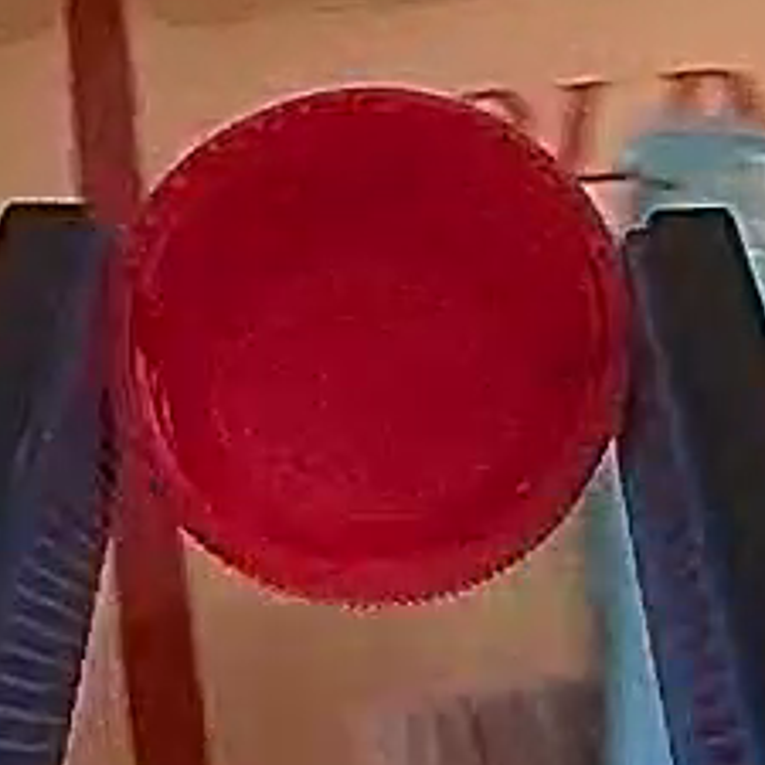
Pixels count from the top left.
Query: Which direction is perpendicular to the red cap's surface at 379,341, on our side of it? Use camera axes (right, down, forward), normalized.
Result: (0.14, -0.13, -0.98)
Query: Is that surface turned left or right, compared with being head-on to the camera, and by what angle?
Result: Right by 8 deg.
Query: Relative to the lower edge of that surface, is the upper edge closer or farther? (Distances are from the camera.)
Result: Farther.
